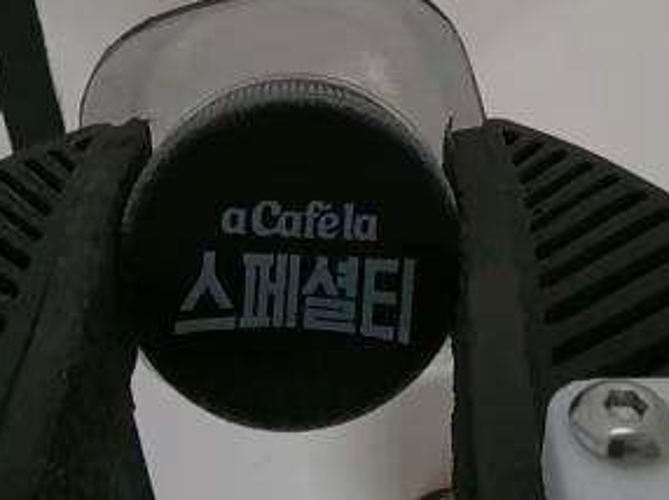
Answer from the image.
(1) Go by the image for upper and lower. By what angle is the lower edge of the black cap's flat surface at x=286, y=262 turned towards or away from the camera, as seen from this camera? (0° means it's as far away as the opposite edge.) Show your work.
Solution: Normal (right, down, forward): [-0.04, 0.32, -0.95]
Result: 20 degrees away.
